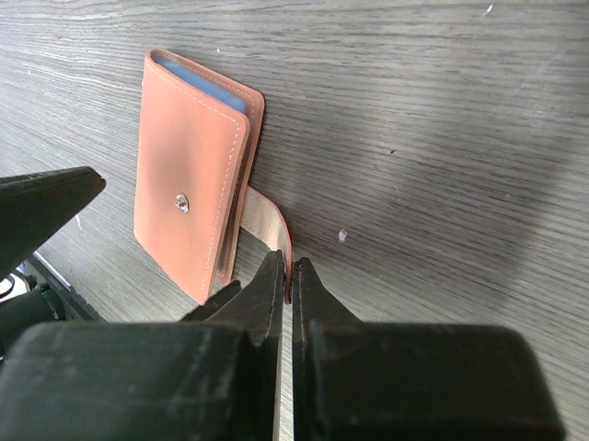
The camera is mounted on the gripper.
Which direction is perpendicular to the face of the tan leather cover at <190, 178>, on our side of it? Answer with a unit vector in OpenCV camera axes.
[-0.65, 0.24, -0.72]
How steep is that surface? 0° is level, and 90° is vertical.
2°
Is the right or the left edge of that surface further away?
Left
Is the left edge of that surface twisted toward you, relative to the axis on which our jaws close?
No
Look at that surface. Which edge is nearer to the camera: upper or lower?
Upper
